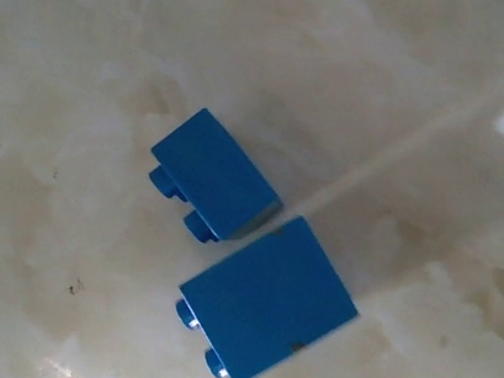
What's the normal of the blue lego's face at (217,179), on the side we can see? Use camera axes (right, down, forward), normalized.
[-0.15, -0.11, -0.98]
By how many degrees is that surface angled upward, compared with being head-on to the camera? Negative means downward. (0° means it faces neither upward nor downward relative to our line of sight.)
7
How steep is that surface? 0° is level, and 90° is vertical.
1°.
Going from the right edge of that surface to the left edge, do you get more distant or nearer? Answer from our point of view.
More distant.
